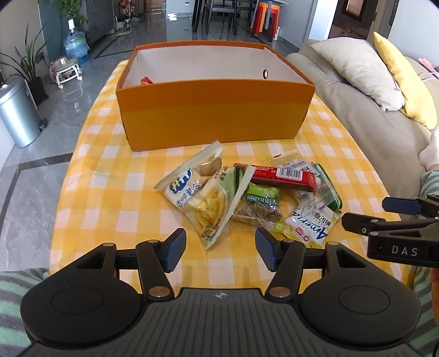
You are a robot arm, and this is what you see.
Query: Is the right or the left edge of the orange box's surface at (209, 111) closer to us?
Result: left
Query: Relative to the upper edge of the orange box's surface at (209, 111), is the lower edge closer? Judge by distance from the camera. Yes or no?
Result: no
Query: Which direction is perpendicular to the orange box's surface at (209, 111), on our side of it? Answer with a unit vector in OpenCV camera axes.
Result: (0.21, 0.79, -0.58)
